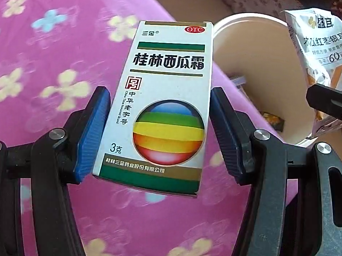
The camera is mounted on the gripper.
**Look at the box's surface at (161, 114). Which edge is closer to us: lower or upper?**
Lower

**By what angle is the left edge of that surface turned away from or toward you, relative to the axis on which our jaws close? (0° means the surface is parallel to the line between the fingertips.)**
Away by 6°

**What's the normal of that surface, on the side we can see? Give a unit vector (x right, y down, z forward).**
[-0.04, -0.27, -0.96]

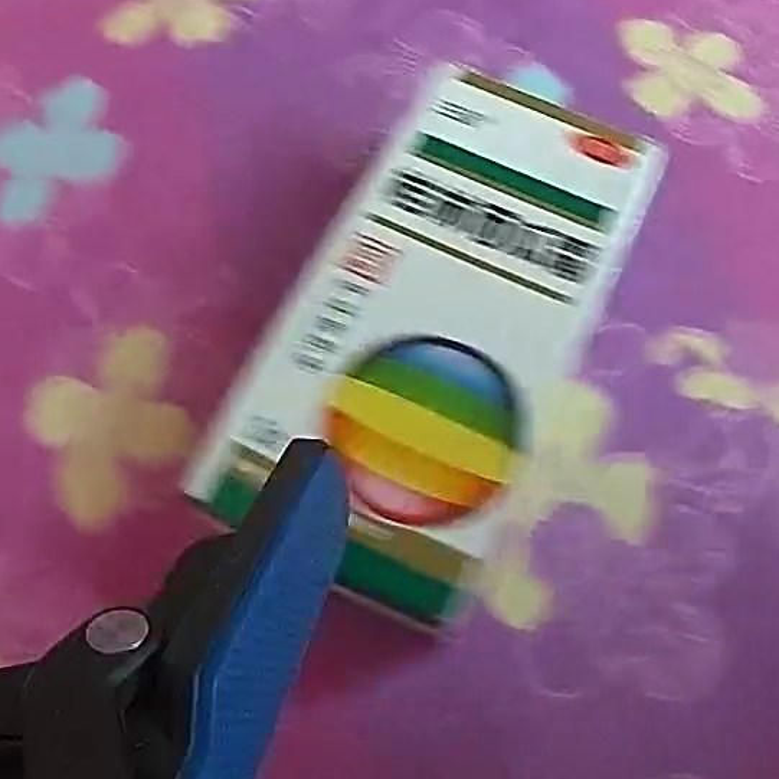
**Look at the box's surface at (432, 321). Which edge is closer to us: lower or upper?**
Lower

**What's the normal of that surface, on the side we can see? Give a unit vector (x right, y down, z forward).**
[-0.05, -0.35, -0.94]

